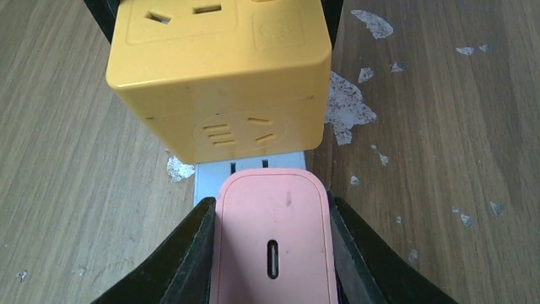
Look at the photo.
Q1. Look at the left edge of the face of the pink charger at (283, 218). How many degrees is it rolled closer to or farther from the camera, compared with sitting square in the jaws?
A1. 0 deg

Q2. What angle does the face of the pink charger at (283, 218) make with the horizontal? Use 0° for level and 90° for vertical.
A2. 4 deg

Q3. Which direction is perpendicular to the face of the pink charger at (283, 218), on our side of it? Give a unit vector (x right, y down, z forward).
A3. x=-0.02, y=-0.31, z=-0.95

